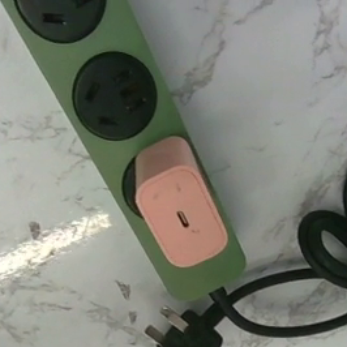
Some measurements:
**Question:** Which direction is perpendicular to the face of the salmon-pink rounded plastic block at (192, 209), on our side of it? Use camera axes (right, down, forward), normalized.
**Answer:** [0.07, 0.32, -0.95]

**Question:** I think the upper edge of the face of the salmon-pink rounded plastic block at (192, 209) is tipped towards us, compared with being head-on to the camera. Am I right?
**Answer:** yes

